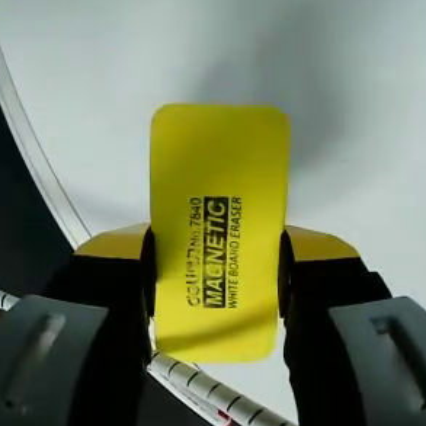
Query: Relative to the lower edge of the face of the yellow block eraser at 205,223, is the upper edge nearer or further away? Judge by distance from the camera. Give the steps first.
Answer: Normal (right, down, forward): [-0.01, 0.23, -0.97]
Result: Nearer
